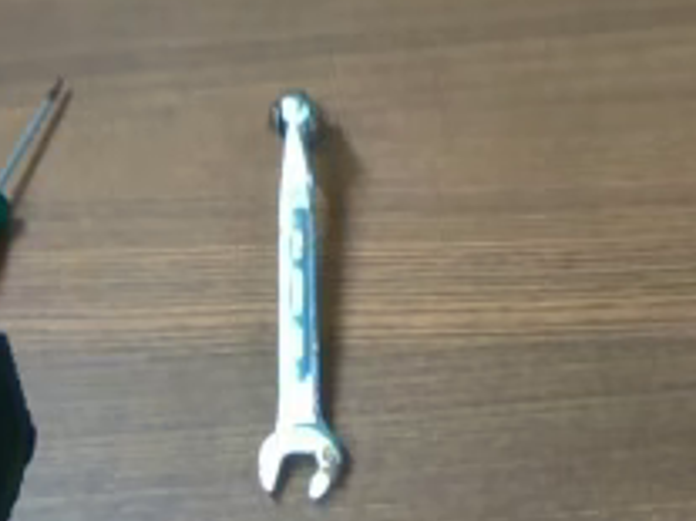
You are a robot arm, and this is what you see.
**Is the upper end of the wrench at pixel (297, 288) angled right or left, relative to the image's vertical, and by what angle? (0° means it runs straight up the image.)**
1 degree left

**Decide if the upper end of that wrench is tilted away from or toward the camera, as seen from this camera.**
Away

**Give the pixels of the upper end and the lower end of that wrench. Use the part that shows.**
(295, 92) and (300, 500)

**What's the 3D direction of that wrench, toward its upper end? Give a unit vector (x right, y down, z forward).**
[-0.06, -0.83, 0.55]

